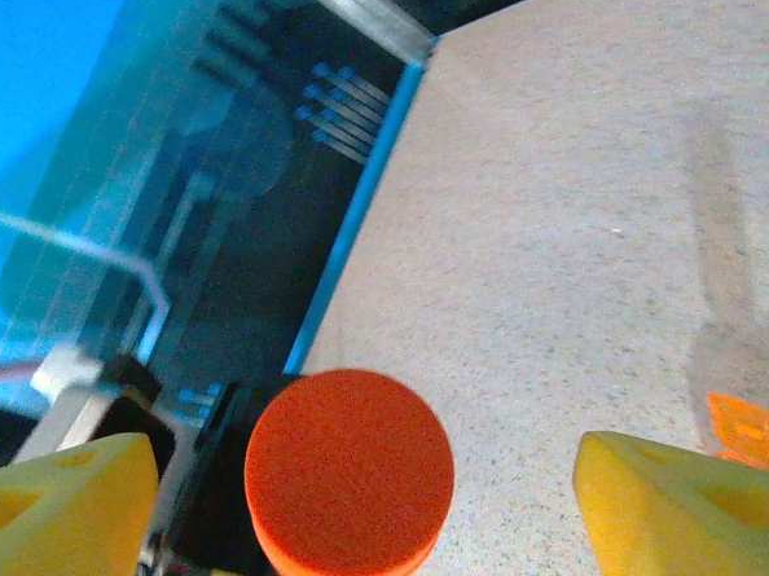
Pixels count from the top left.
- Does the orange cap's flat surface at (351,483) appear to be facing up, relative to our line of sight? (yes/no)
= yes
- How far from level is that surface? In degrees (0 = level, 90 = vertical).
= 55°
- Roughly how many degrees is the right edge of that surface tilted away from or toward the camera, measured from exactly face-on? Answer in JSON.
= {"direction": "away", "degrees": 2}
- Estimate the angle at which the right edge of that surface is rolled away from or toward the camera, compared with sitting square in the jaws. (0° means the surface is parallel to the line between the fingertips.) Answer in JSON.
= {"direction": "away", "degrees": 3}
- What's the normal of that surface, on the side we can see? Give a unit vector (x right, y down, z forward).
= x=0.08, y=-0.59, z=-0.81
